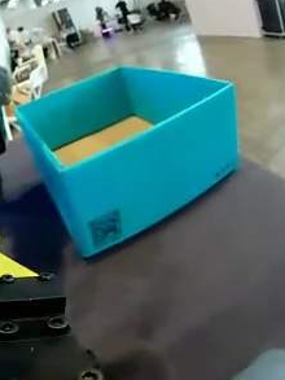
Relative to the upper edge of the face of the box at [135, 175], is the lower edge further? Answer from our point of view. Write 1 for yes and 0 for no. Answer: 1
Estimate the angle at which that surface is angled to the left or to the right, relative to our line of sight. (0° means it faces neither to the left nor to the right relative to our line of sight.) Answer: Right by 35 degrees.
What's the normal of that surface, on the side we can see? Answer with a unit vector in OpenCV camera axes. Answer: (0.54, 0.45, -0.71)
